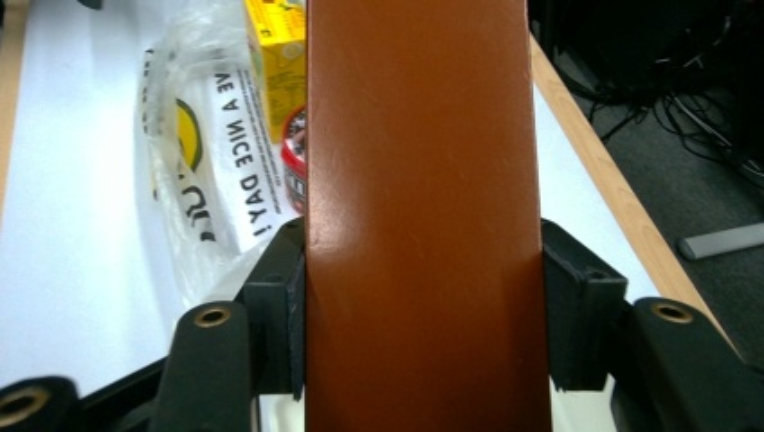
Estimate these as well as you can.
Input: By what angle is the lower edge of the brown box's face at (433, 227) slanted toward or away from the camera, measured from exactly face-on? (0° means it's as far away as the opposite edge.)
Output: Toward by 3 degrees
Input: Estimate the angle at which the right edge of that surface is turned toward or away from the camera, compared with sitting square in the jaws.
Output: Away by 1 degree
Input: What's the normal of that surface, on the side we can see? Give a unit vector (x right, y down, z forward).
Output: [0.03, -0.08, -1.00]
